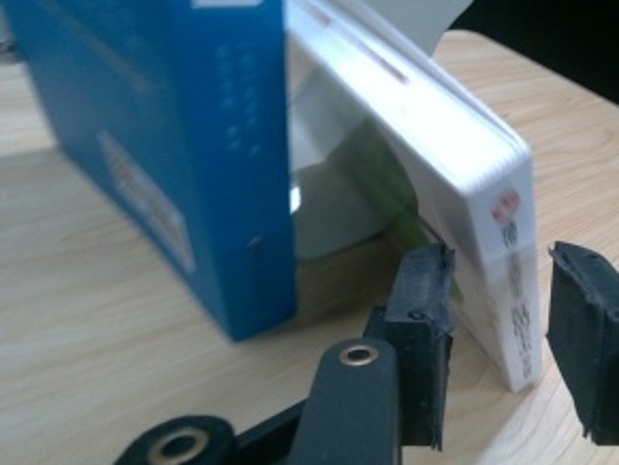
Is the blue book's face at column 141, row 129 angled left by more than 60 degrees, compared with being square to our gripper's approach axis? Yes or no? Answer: no
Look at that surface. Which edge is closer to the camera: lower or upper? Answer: upper
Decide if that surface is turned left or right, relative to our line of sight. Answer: left
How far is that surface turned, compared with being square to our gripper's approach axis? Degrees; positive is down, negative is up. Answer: 15
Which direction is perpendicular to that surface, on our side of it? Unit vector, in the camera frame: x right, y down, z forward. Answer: [-0.81, 0.38, -0.44]
